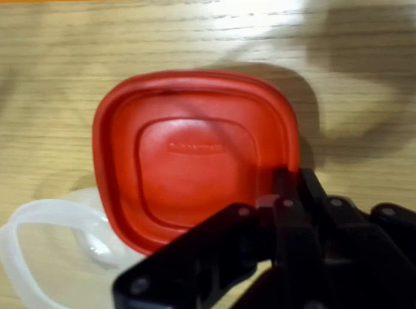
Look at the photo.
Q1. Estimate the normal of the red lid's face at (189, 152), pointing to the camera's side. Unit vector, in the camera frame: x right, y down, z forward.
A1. (-0.17, 0.38, -0.91)

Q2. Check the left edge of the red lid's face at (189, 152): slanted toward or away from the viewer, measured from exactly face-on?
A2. away from the viewer

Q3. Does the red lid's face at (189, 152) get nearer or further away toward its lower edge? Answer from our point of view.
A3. further away

